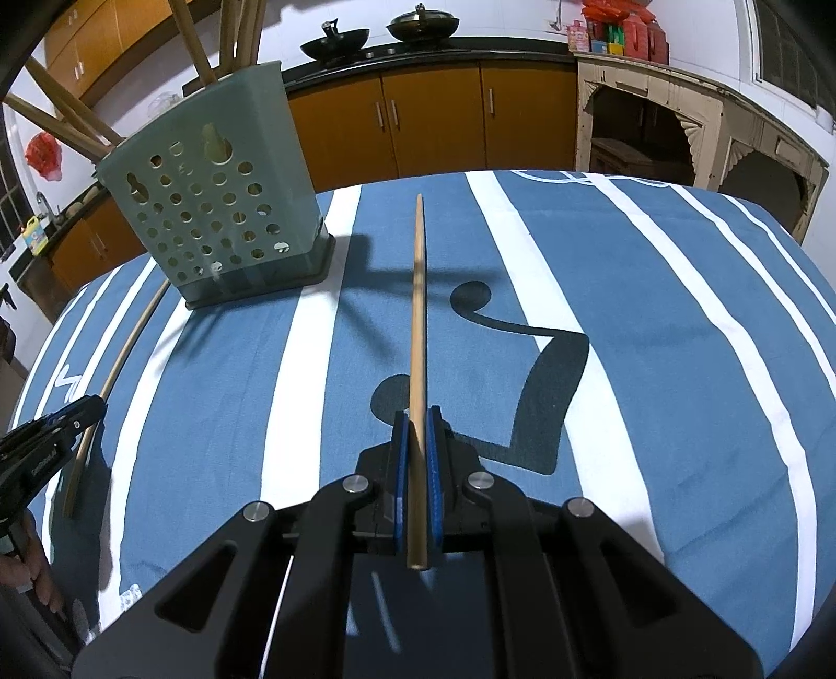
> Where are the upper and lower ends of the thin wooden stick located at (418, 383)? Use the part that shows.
(419, 194) and (416, 569)
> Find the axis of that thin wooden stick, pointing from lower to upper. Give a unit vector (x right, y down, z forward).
(0.01, -0.72, 0.69)
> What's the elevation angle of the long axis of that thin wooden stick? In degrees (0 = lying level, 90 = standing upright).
4 degrees
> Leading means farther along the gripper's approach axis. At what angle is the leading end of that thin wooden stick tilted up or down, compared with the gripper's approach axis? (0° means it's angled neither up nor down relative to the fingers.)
32 degrees up
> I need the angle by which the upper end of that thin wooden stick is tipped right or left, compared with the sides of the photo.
0 degrees
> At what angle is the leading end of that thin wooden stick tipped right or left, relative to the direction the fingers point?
1 degree right
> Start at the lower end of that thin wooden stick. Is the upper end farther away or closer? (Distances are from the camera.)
farther away
